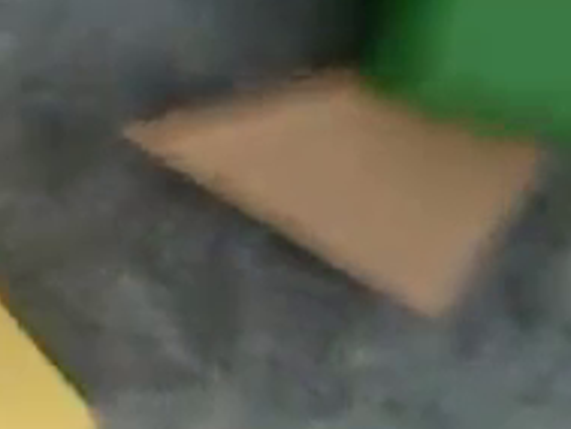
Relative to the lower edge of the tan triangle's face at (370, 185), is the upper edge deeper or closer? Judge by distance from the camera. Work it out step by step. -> Normal (right, down, forward): (0.40, 0.26, -0.88)
Result: Closer.
